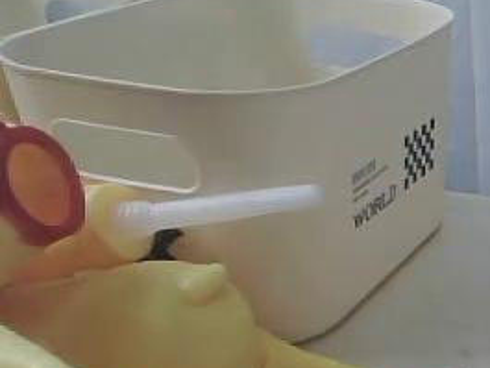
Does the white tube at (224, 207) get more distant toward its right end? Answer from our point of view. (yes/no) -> No
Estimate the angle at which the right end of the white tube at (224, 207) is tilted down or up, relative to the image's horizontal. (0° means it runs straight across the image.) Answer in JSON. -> {"direction": "up", "degrees": 7}
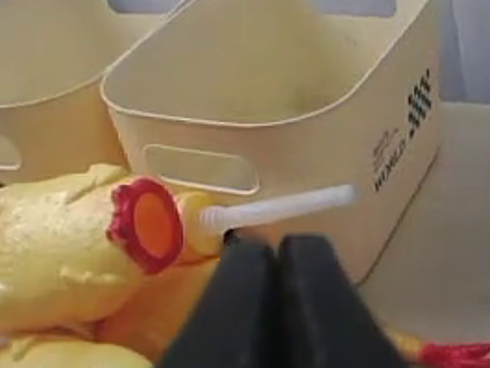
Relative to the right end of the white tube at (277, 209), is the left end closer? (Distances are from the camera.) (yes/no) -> No
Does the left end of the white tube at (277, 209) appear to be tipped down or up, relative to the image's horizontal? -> Down
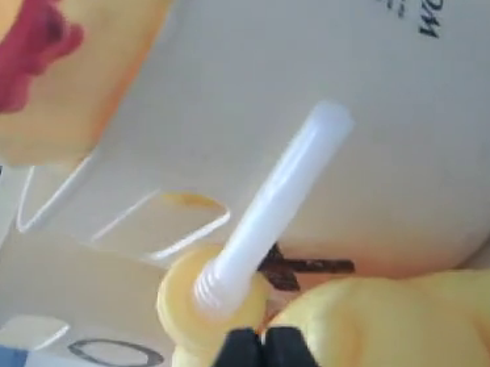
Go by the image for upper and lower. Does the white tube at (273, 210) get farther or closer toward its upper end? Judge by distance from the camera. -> Closer
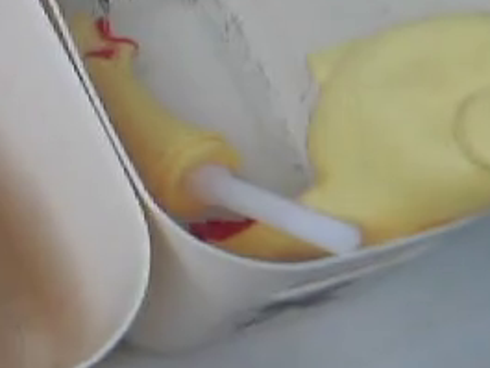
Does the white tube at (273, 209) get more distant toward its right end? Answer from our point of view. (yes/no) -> No
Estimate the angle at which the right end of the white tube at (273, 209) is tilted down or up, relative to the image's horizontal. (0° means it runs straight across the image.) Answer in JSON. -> {"direction": "down", "degrees": 23}
